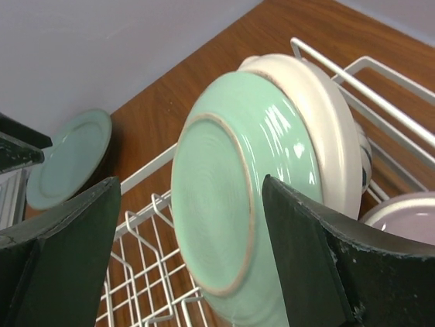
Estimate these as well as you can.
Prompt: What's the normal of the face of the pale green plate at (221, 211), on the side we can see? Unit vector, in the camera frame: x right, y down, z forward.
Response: [-0.86, 0.00, -0.51]

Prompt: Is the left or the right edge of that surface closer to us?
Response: right

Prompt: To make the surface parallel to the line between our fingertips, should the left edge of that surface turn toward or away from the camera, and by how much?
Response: turn it toward the camera by 64 degrees

